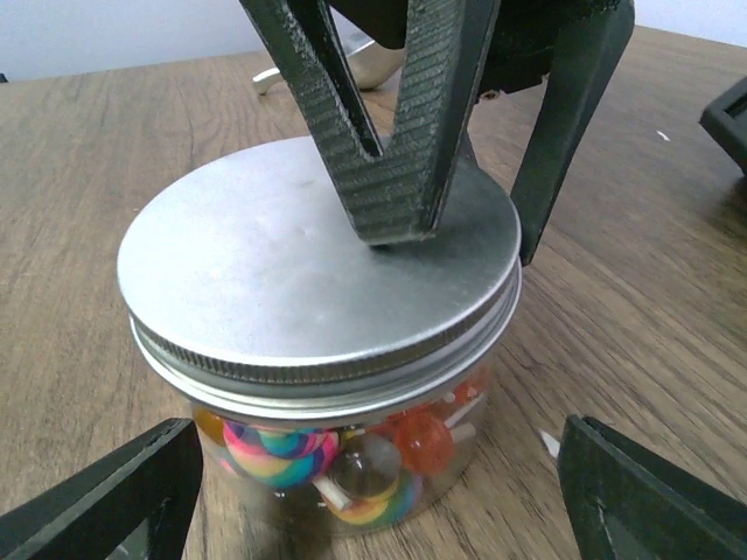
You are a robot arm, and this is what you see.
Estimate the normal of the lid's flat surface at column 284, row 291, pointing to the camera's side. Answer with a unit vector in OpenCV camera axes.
(-0.01, -0.77, -0.63)
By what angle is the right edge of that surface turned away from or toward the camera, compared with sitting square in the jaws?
0°
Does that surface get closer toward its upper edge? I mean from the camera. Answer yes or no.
No
